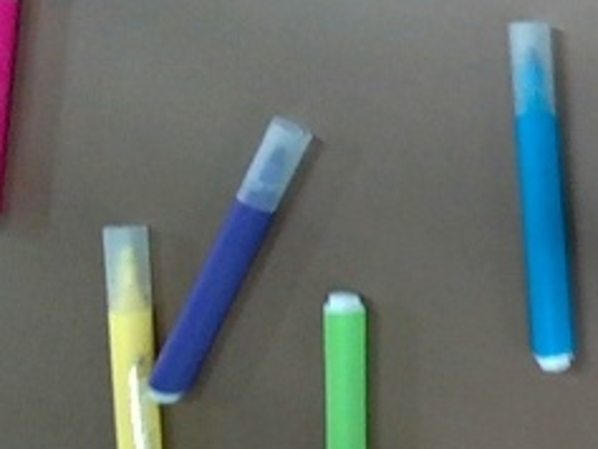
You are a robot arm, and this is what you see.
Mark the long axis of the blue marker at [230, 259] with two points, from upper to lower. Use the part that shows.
[294, 124] and [163, 403]

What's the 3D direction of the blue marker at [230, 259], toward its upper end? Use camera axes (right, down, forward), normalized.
x=0.37, y=-0.85, z=-0.38

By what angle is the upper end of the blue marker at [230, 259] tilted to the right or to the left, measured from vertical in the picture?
Right by 25°

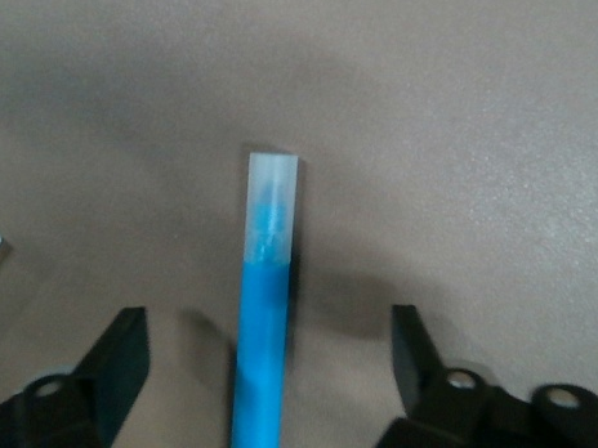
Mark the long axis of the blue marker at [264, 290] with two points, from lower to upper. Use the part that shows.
[253, 447] and [274, 154]

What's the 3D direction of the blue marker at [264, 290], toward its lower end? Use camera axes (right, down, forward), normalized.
x=-0.07, y=0.99, z=0.12

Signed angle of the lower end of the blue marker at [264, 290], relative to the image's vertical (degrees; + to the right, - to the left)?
-4

